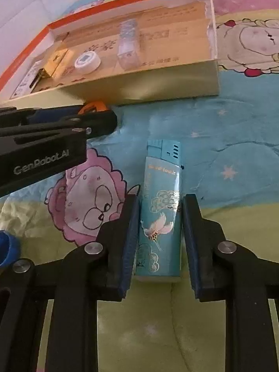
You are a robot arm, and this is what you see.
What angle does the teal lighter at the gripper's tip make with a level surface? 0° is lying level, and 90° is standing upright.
3°
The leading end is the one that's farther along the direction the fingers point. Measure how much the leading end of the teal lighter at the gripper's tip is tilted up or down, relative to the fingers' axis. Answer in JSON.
{"direction": "up", "degrees": 39}
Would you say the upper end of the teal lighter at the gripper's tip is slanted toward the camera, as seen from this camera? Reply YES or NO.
NO
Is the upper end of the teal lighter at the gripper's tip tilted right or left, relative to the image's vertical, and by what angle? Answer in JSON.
{"direction": "right", "degrees": 2}
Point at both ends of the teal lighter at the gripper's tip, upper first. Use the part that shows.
(163,139) and (158,281)
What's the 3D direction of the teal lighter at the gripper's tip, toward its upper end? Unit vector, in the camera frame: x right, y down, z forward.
x=0.08, y=-0.91, z=0.41
